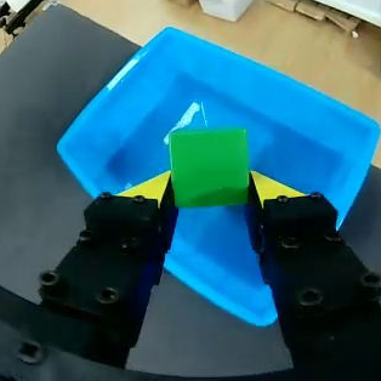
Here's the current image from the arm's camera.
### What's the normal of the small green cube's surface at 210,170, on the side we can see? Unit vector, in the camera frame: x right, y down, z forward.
x=-0.03, y=0.34, z=-0.94

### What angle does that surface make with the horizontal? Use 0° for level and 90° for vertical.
32°

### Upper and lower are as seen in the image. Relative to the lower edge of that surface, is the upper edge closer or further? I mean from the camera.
closer

